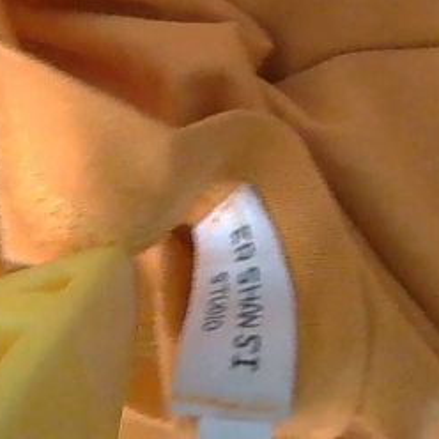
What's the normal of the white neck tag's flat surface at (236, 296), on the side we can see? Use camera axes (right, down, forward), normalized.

(-0.03, 0.10, -0.99)

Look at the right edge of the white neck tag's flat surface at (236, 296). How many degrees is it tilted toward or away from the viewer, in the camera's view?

0°

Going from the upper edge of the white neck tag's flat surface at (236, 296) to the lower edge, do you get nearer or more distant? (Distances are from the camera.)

more distant

